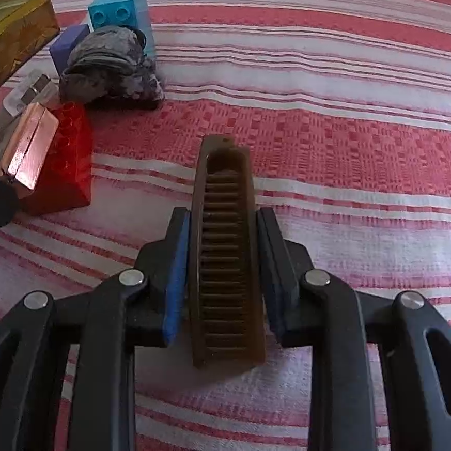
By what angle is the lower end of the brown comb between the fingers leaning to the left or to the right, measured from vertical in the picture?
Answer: right by 3 degrees
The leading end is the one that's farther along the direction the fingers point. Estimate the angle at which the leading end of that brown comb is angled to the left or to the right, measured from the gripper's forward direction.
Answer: left by 2 degrees
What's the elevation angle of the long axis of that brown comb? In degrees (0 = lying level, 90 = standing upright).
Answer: 2 degrees
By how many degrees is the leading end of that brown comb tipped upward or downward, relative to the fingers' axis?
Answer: up by 30 degrees
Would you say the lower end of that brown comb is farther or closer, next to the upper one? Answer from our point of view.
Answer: closer
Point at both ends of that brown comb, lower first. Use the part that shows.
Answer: (229,367) and (219,134)
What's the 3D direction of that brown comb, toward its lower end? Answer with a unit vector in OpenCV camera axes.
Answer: x=0.04, y=0.87, z=-0.49
